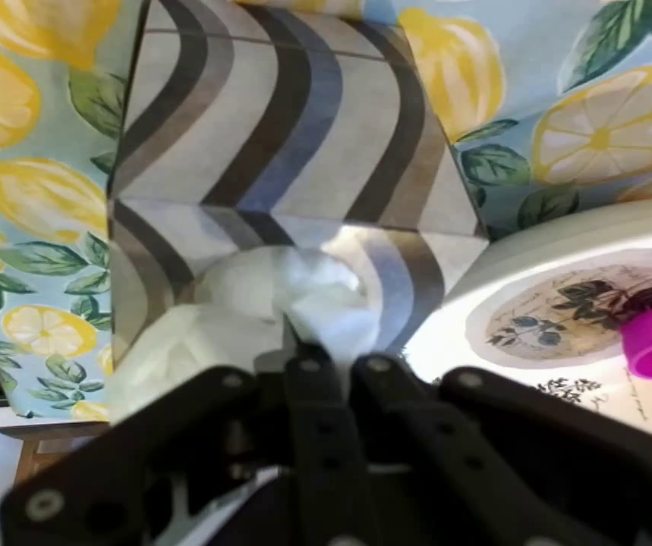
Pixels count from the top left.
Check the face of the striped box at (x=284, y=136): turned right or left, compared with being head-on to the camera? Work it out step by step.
Normal (right, down, forward): [0.29, -0.62, -0.73]
Result: Right.

